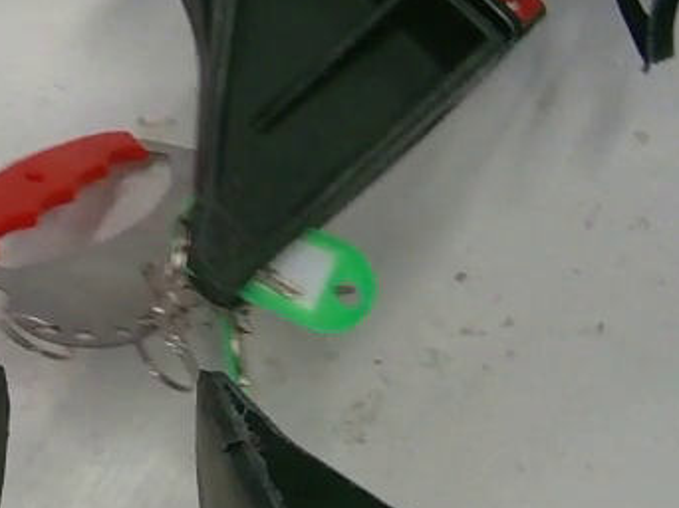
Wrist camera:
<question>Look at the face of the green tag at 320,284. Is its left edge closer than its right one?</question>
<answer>yes</answer>
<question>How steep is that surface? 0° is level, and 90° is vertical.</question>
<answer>7°</answer>
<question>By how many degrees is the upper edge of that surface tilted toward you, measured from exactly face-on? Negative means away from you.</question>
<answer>-15</answer>
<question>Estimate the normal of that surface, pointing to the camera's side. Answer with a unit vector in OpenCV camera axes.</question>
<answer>(0.25, -0.28, -0.93)</answer>
